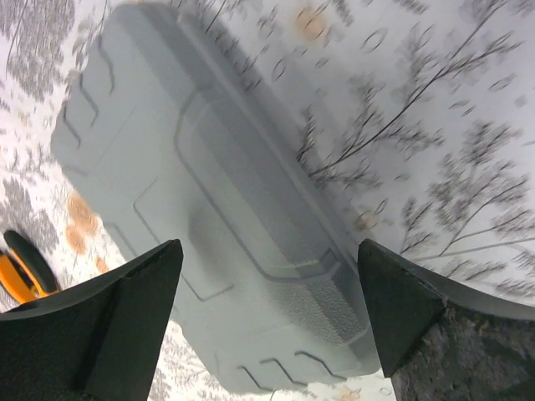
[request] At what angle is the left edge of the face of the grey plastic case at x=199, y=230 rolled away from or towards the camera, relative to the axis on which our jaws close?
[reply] Away from the camera by 27°.
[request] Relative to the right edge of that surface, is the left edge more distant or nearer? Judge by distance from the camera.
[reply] More distant.
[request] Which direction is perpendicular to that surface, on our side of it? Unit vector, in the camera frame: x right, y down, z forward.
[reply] [-0.48, 0.33, -0.82]
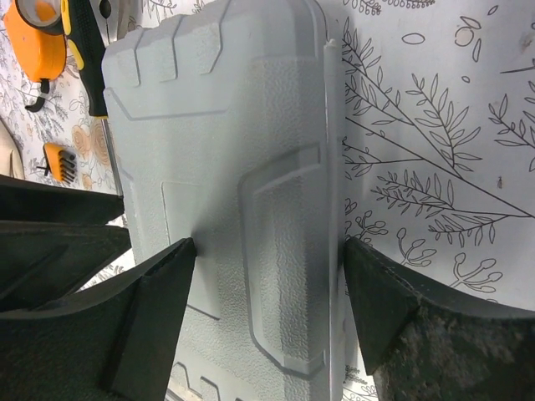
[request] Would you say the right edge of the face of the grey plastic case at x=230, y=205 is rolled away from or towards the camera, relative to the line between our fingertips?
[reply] Towards the camera.
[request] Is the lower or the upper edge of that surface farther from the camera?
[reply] The lower edge.
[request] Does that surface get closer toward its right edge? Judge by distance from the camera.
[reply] Yes.
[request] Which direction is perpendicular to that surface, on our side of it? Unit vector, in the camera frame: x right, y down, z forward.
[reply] [-0.59, 0.23, -0.77]
